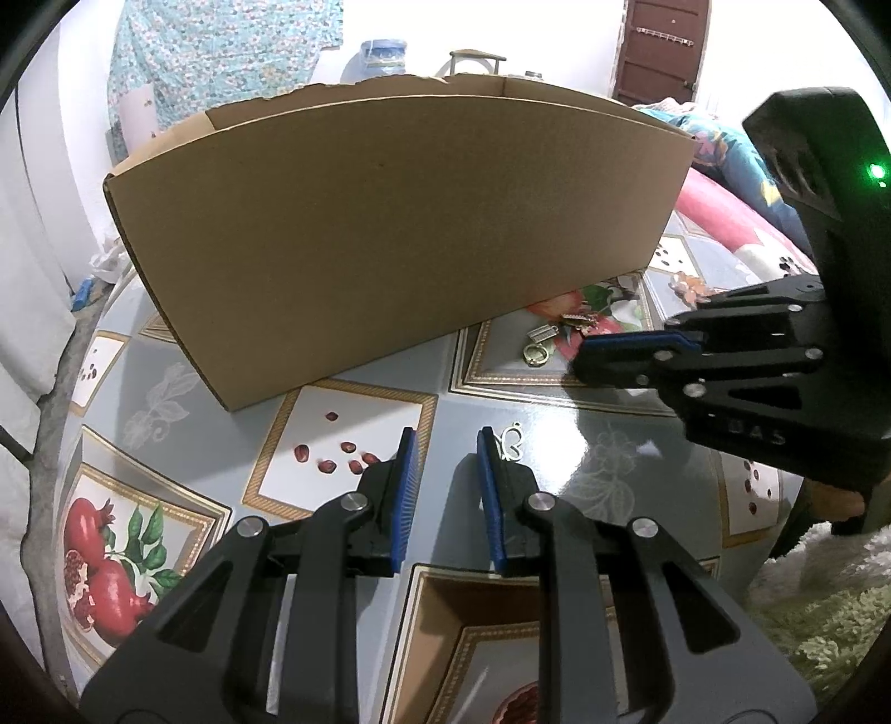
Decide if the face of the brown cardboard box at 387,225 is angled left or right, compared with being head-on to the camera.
right
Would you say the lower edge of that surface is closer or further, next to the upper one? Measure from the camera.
further
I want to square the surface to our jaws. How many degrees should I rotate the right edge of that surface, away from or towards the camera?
turn it towards the camera by 27 degrees
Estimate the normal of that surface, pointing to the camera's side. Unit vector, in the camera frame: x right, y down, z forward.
(0.46, 0.73, -0.51)
